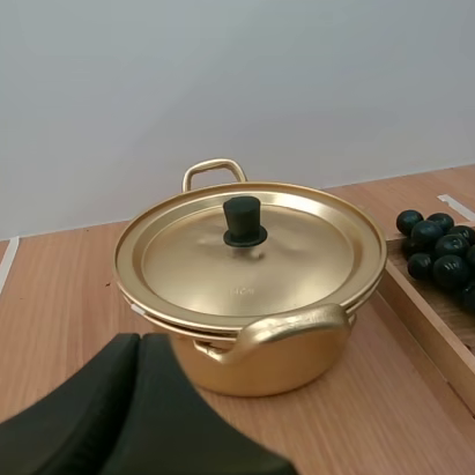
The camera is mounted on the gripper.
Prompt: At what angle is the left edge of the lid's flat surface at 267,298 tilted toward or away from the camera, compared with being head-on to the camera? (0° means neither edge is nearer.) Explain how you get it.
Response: Normal (right, down, forward): x=-0.08, y=-0.86, z=-0.51
Result: Away from the camera by 3 deg

